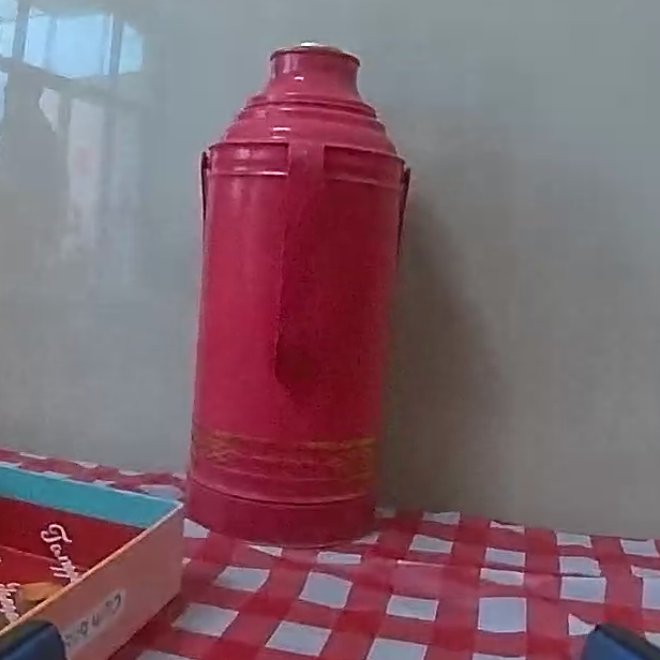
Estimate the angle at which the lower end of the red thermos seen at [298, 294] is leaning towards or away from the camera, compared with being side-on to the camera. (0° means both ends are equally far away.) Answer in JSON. {"direction": "away", "degrees": 3}
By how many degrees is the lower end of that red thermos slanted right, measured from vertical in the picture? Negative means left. -3
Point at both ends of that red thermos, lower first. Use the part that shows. [286, 544] and [313, 45]
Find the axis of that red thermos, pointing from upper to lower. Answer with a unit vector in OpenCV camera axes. x=-0.06, y=0.99, z=0.10
